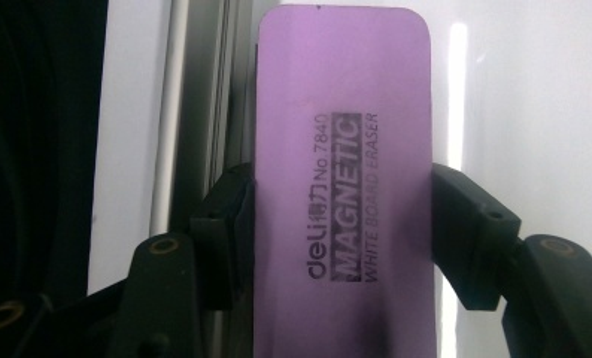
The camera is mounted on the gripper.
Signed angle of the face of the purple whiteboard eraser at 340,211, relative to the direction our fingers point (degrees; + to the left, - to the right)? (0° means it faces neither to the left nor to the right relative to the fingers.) 1
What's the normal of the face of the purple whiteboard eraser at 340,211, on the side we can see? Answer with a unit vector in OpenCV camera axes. (-0.06, -0.06, -1.00)
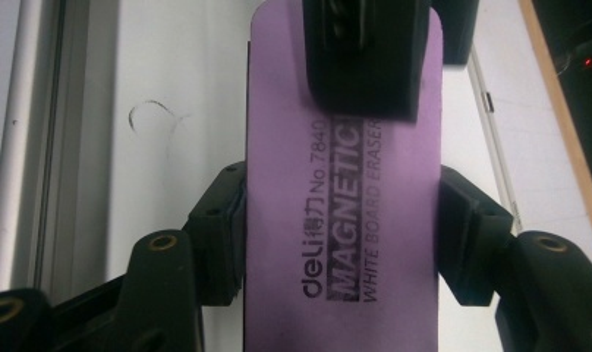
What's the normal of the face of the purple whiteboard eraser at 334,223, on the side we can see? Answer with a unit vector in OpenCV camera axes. (-0.04, 0.05, -1.00)
